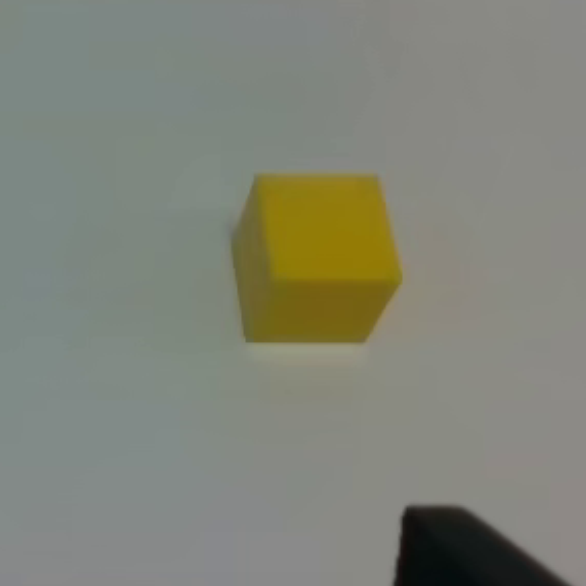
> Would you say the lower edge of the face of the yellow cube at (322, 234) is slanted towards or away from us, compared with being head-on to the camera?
towards
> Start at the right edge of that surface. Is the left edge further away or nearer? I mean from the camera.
nearer
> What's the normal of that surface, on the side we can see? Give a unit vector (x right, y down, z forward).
(0.20, -0.54, -0.82)
